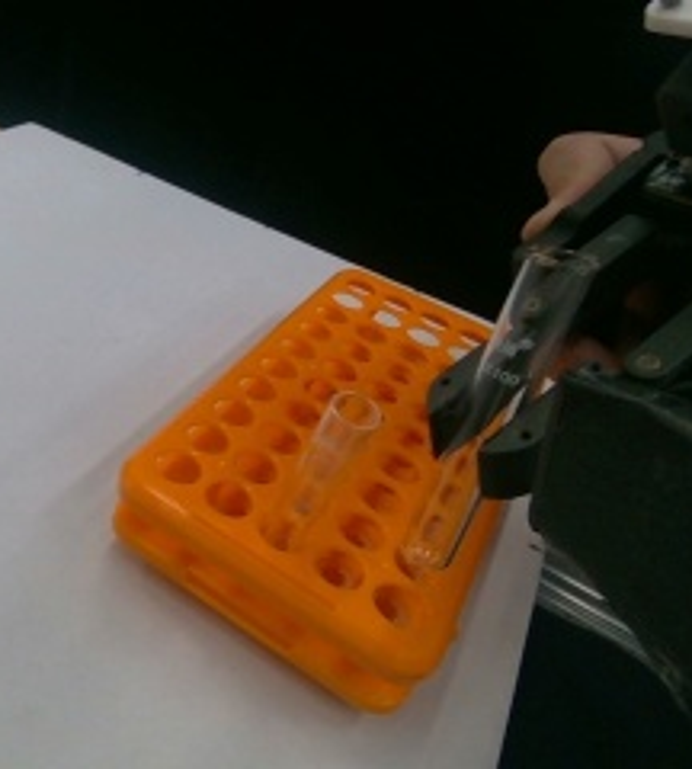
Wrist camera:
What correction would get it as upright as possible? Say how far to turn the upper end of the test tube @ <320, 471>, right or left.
turn it left by 2 degrees
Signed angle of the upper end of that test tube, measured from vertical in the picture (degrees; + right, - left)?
30
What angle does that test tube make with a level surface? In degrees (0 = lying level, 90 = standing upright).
80 degrees
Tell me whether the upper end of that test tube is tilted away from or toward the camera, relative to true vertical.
toward
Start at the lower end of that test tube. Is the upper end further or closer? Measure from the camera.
closer
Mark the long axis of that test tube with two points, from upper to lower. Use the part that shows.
<364, 395> and <277, 545>
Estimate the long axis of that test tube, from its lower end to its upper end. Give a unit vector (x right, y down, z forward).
[0.34, -0.65, -0.68]
